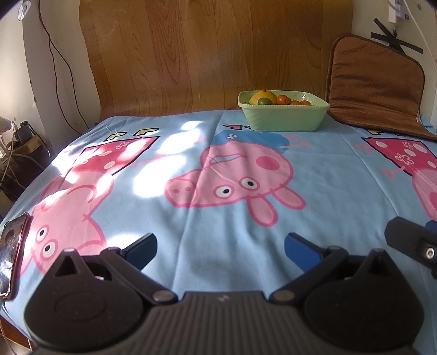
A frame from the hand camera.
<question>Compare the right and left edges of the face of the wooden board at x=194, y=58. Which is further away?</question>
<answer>the left edge</answer>
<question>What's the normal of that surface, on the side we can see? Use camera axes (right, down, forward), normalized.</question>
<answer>(-0.13, 0.63, -0.77)</answer>
